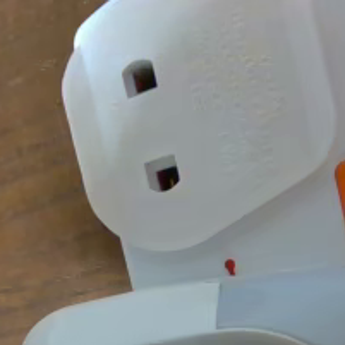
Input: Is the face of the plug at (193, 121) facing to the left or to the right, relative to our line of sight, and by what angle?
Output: To the left by 15°.
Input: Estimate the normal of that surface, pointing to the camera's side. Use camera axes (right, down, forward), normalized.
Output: [-0.29, -0.06, -0.95]
